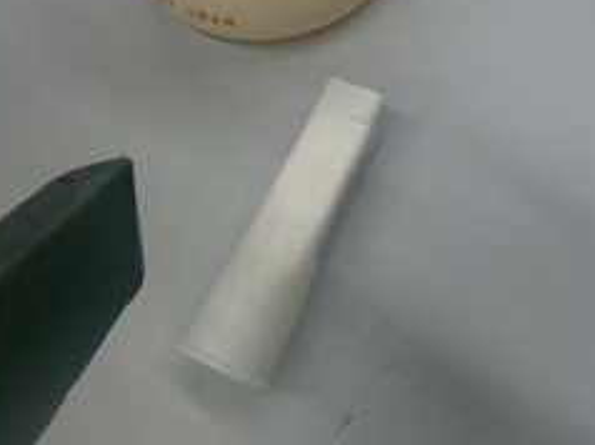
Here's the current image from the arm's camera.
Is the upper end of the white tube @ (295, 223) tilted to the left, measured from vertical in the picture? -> No.
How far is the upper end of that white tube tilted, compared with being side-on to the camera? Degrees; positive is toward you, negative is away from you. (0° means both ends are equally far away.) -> -16
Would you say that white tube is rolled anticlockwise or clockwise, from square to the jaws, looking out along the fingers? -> Clockwise.
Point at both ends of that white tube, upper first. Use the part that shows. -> (361, 85) and (224, 373)
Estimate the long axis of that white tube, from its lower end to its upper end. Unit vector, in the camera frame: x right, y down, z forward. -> (0.41, -0.87, 0.26)
